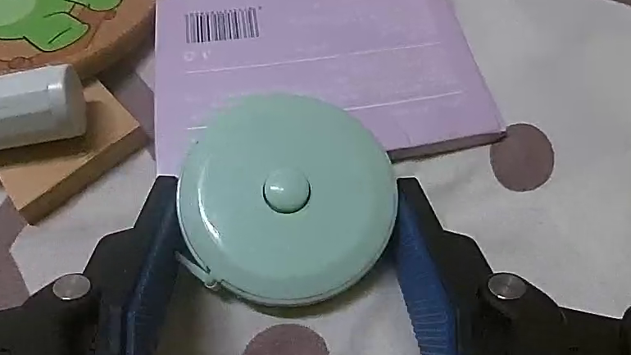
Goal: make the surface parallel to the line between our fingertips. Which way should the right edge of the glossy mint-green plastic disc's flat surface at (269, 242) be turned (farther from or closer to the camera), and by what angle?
0 deg
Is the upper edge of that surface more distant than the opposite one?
yes
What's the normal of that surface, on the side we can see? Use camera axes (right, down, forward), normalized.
[0.05, -0.36, -0.93]
